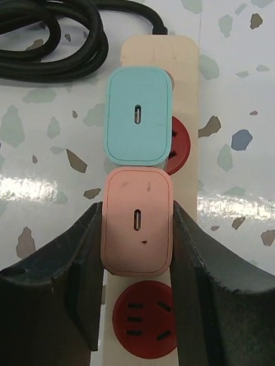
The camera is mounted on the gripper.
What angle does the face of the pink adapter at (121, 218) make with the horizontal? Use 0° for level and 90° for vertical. 4°
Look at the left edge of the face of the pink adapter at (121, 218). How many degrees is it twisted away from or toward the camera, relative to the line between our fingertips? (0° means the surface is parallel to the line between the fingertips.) away by 2°
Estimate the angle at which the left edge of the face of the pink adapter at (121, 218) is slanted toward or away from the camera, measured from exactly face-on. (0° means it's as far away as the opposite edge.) away by 5°
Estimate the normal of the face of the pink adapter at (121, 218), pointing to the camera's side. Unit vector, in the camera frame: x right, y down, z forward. (-0.04, -0.13, -0.99)
